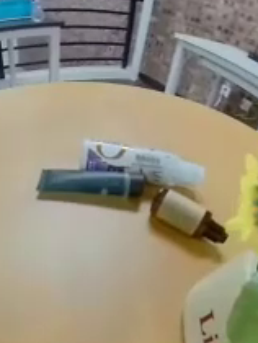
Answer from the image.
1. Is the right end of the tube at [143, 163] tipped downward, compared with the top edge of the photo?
Yes.
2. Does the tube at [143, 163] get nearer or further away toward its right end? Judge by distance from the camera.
Further away.
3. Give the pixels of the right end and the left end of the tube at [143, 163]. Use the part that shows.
[203, 179] and [82, 151]
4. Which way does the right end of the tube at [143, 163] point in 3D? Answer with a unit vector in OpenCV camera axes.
[0.96, 0.20, 0.17]
